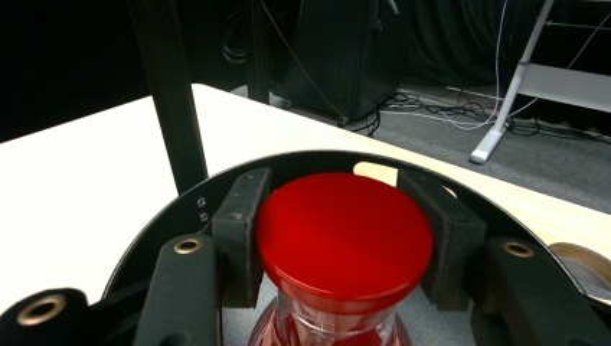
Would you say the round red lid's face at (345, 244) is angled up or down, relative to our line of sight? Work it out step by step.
Normal (right, down, forward): x=0.02, y=-0.84, z=-0.55
Result: Up
